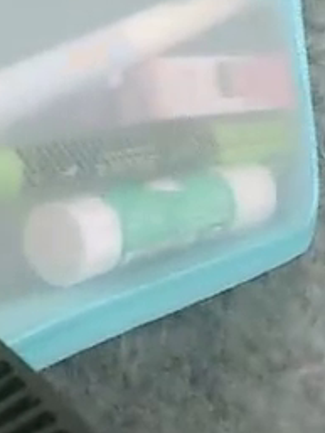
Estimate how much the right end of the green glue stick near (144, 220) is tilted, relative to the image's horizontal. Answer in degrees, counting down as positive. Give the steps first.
Ends: right (276, 185); left (24, 252)
Result: -15
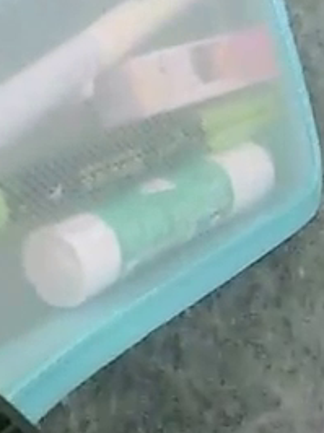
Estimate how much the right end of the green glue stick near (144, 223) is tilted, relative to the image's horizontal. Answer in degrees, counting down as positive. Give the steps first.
Ends: right (270, 155); left (30, 285)
Result: -28
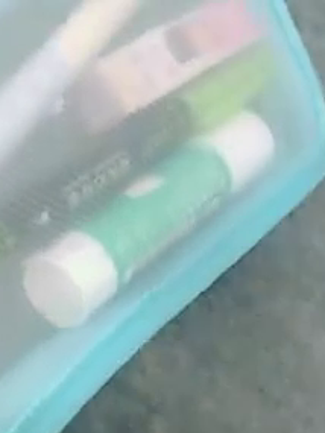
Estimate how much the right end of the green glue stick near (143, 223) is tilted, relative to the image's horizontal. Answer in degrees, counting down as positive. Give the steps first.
Ends: right (267, 125); left (35, 309)
Result: -38
